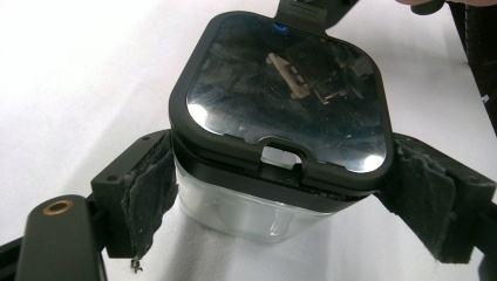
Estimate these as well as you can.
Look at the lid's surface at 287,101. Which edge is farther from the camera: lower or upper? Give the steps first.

Normal (right, down, forward): x=0.18, y=-0.48, z=-0.86
Result: upper

